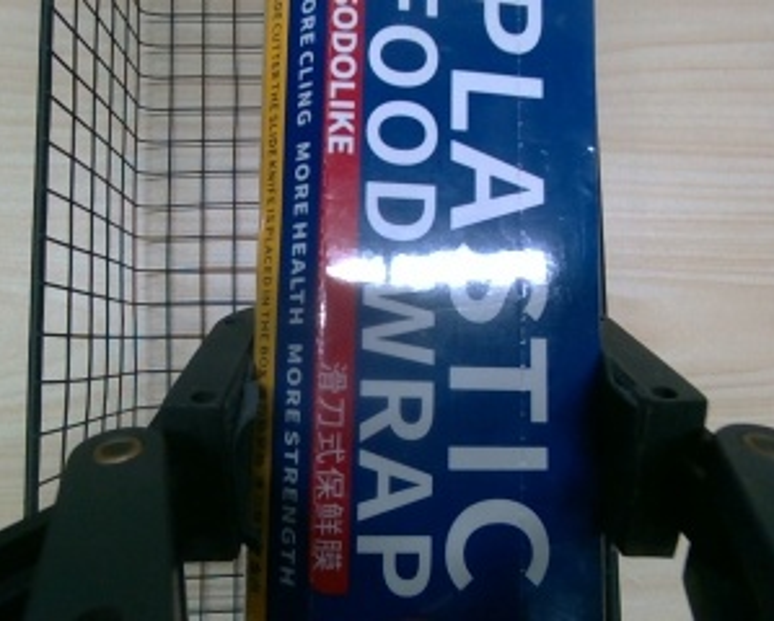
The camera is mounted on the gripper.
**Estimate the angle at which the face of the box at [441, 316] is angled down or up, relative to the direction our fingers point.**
24 degrees up

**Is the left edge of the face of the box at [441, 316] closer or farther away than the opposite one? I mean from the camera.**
Closer

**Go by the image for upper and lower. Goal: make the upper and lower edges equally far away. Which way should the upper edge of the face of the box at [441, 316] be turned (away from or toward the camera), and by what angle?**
Turn it 6 degrees toward the camera

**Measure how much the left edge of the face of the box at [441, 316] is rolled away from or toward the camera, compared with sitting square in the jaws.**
4 degrees toward

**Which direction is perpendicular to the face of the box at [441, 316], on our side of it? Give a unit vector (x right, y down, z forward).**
(0.13, -0.12, -0.98)

